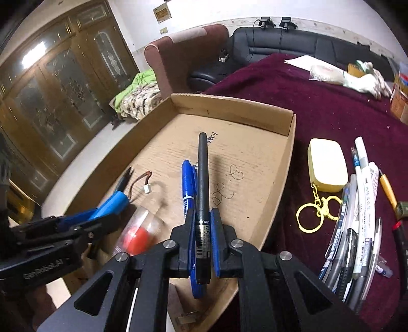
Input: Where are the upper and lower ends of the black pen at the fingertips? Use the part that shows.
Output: column 203, row 132 and column 202, row 284
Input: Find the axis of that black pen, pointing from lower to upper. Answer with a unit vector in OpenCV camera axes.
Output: x=0.00, y=-0.81, z=0.59
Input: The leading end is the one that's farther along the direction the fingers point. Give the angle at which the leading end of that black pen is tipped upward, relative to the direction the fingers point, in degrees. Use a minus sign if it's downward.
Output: 41
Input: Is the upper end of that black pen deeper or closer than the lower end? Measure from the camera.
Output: Deeper.
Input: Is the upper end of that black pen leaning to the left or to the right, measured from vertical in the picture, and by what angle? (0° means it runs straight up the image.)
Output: 0°.
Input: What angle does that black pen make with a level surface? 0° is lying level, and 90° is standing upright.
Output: 3°.
